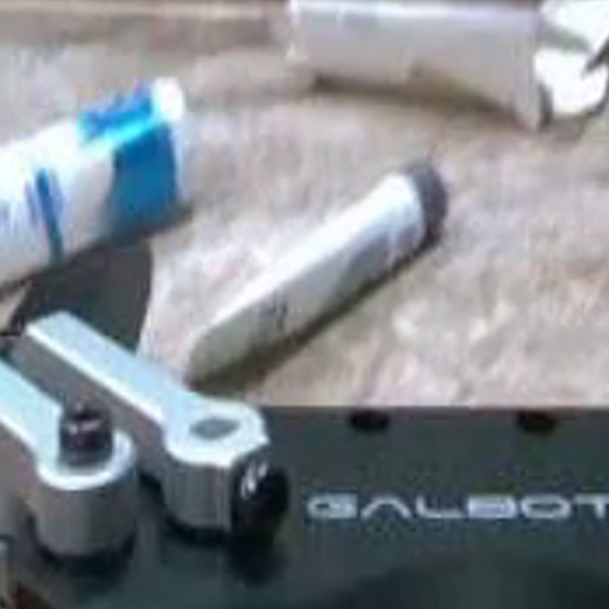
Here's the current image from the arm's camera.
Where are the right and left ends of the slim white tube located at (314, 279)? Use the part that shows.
(443, 186) and (180, 375)
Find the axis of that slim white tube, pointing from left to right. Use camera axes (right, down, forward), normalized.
[0.76, -0.40, 0.51]
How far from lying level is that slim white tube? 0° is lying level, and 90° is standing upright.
65 deg.
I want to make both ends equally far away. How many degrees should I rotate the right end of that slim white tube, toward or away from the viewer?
Turn it toward the viewer by 32 deg.
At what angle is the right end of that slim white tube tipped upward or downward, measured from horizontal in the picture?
Upward by 36 deg.
